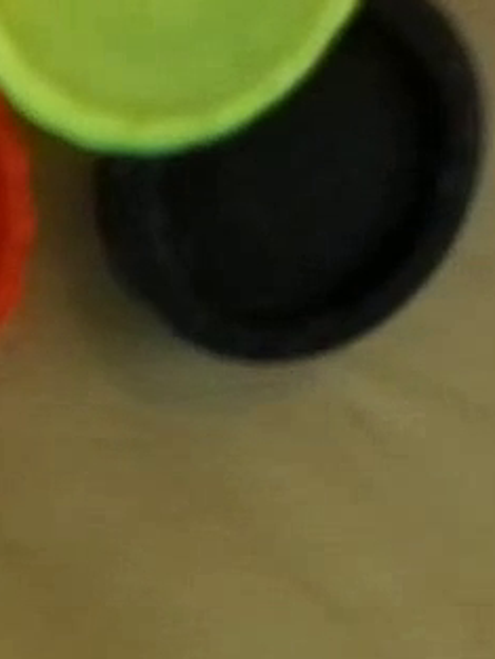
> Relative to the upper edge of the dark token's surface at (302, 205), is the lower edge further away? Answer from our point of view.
yes
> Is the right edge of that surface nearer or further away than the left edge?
further away
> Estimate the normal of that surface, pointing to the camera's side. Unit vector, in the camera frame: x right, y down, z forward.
(0.36, 0.20, -0.91)
